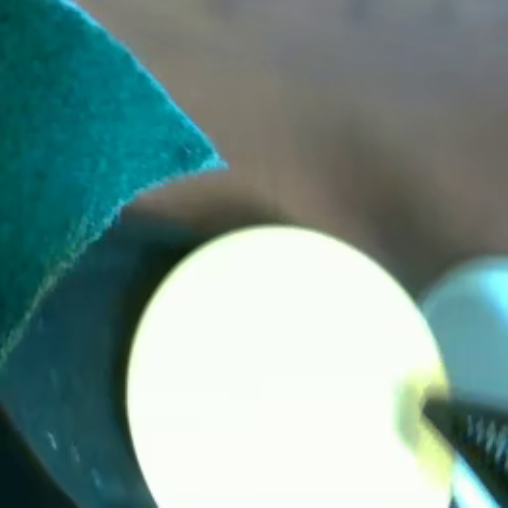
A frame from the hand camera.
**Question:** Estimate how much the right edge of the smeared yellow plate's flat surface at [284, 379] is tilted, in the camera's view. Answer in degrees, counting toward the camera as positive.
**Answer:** -38

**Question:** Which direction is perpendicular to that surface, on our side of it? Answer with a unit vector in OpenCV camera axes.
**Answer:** [0.59, -0.16, -0.79]

